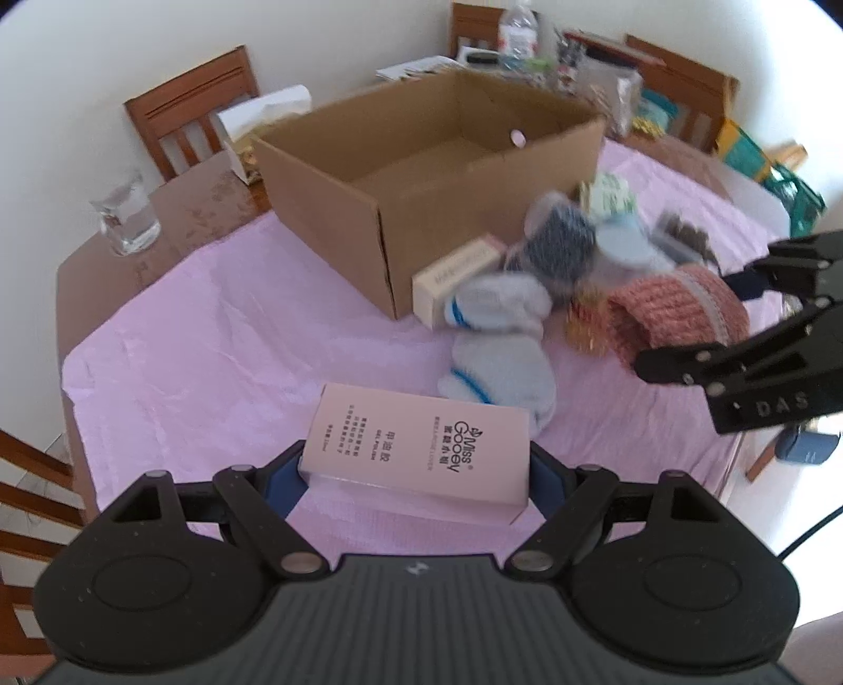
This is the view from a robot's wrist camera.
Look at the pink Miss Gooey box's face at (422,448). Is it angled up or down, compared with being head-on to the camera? up
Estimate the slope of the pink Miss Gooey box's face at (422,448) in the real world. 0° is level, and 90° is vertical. 5°
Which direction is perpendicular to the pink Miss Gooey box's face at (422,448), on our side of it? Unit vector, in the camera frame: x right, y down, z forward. (0.03, -0.62, -0.79)
